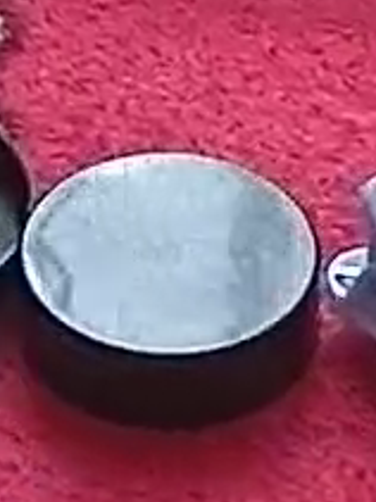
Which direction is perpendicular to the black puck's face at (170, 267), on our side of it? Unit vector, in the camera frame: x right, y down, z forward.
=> [0.01, -0.73, -0.69]
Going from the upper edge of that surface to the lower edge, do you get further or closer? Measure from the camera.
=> closer
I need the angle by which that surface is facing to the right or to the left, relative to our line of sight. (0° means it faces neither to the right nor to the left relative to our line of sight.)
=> 0 degrees
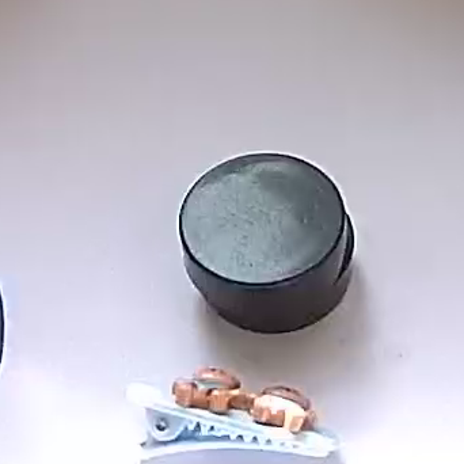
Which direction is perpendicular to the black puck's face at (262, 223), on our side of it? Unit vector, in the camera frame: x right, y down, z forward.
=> [-0.11, -0.55, -0.83]
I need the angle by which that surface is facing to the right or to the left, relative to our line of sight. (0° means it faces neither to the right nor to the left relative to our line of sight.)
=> to the left by 6 degrees
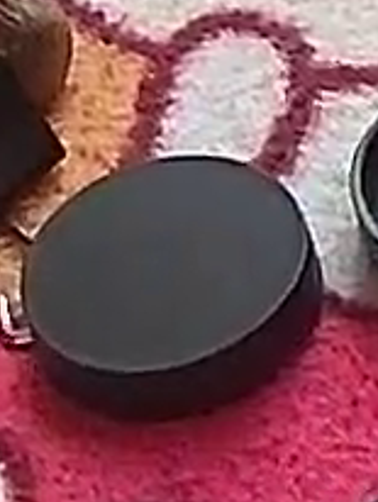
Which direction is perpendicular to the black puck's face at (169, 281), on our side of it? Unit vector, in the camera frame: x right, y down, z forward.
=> [-0.25, -0.72, -0.65]
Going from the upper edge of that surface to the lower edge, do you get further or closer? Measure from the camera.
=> closer
